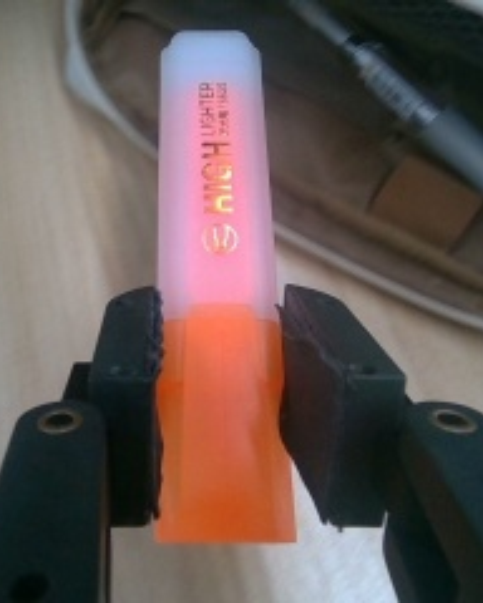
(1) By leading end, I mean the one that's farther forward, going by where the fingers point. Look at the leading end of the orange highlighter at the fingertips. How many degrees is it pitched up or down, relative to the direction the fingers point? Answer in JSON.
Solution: {"direction": "up", "degrees": 44}
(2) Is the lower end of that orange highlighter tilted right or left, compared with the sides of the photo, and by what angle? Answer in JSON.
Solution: {"direction": "right", "degrees": 3}
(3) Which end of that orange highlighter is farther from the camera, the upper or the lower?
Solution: the upper end
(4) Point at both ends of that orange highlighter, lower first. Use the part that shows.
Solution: (230, 541) and (206, 30)
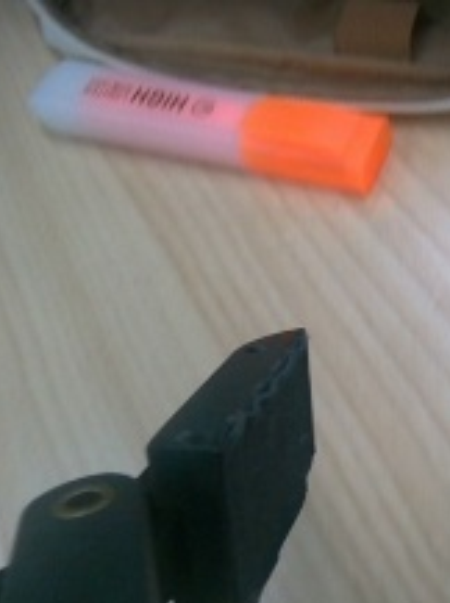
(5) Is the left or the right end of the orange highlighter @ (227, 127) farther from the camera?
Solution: the left end
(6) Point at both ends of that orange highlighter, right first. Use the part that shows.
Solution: (387, 158) and (31, 89)
